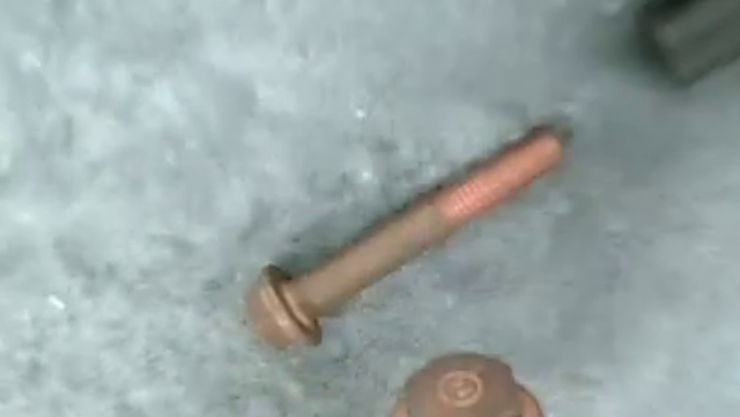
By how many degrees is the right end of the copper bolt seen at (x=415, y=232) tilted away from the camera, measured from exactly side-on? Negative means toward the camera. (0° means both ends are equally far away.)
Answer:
-5
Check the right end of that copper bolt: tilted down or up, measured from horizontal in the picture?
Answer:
Up
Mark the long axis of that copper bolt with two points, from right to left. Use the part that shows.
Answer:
(x=569, y=134) and (x=258, y=331)
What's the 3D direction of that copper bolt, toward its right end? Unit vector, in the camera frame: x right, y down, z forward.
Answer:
(0.83, -0.54, -0.12)
